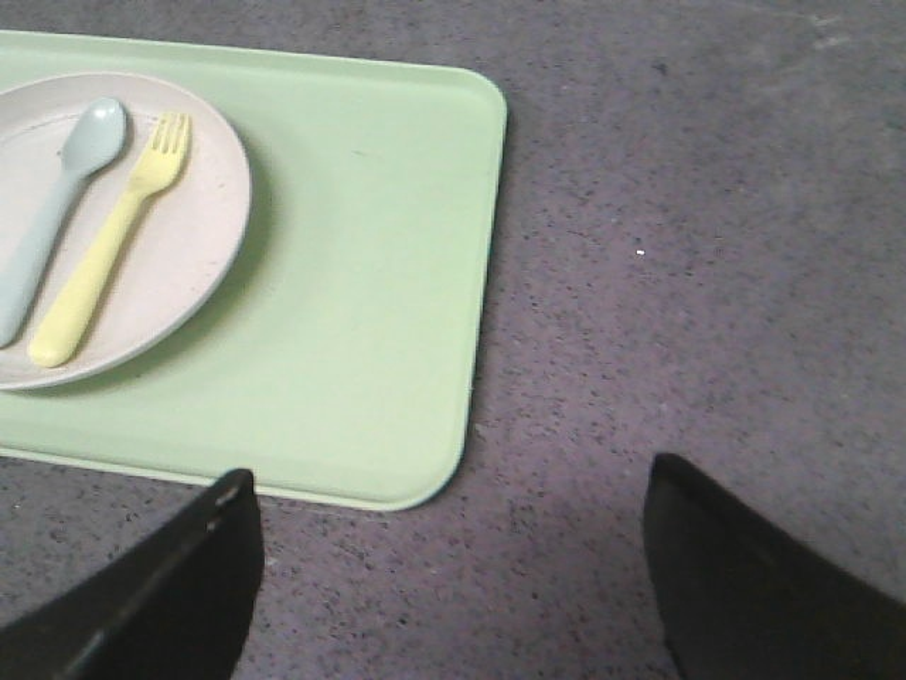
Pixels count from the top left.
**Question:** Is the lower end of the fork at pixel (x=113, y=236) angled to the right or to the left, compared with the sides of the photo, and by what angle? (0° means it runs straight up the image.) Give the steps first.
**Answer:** Ends: lower (x=38, y=364); upper (x=185, y=114)
Result: Left by 31°

